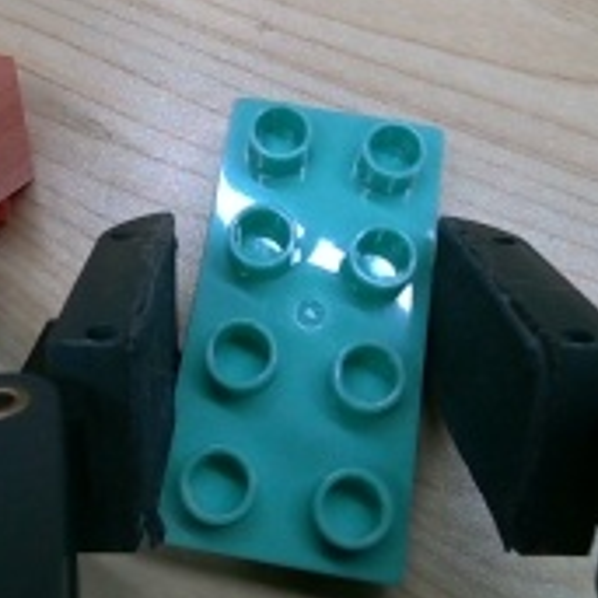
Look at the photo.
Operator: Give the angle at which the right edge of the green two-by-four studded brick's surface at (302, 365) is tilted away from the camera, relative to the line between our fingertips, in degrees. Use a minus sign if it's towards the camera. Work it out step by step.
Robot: Normal (right, down, forward): [0.08, -0.28, -0.96]
Line between the fingertips: [1.00, 0.00, 0.08]
Result: 0
